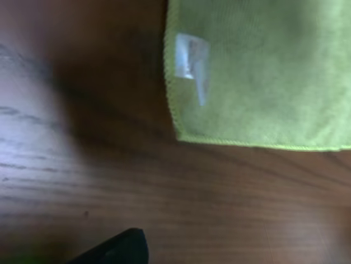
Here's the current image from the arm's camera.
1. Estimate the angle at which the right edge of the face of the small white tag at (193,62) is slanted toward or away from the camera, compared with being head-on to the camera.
18° away from the camera.
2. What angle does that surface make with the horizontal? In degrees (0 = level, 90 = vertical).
0°.
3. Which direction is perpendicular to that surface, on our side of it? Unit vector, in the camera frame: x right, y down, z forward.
[0.25, 0.31, -0.92]
